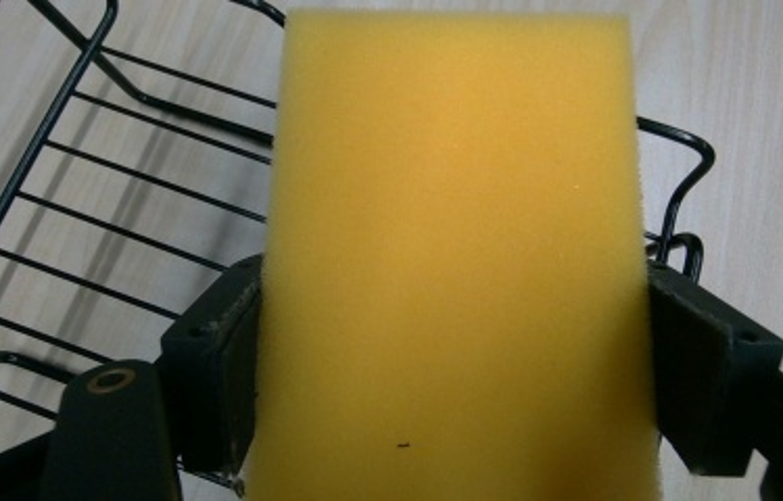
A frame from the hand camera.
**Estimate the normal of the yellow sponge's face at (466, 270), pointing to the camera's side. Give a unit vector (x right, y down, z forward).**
(-0.01, -0.13, -0.99)

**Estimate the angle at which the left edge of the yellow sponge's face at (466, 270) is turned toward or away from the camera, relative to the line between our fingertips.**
toward by 1 degree

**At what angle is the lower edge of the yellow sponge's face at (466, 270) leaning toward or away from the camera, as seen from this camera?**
toward by 5 degrees

